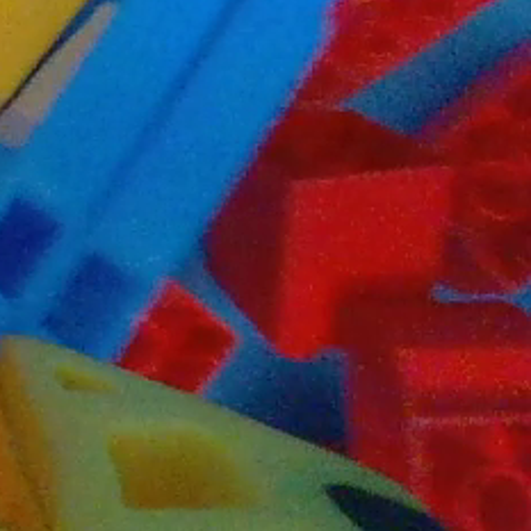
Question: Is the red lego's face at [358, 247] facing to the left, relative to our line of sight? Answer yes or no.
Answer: No.

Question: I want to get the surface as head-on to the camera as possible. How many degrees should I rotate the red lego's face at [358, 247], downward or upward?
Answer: Turn it 22 degrees upward.

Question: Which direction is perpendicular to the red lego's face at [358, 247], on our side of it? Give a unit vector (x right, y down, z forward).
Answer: (0.38, 0.36, -0.85)

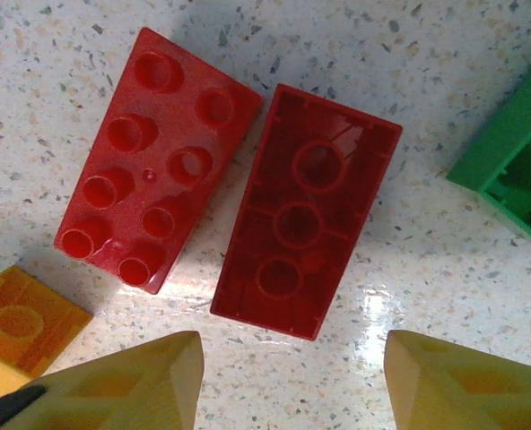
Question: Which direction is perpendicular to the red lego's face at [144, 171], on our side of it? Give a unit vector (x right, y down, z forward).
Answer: (-0.04, 0.29, -0.96)

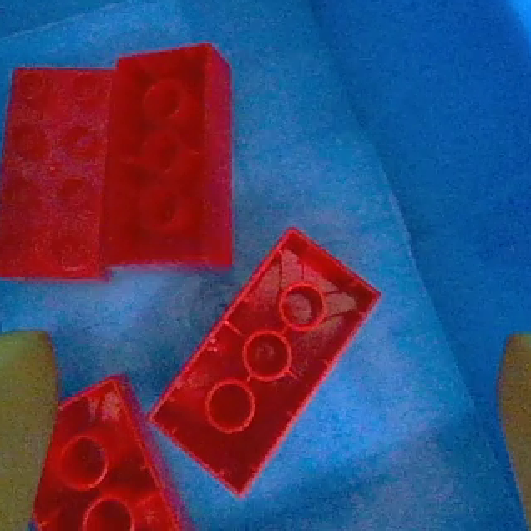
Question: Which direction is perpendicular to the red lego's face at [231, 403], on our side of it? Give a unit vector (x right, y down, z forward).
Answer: (0.02, -0.07, -1.00)

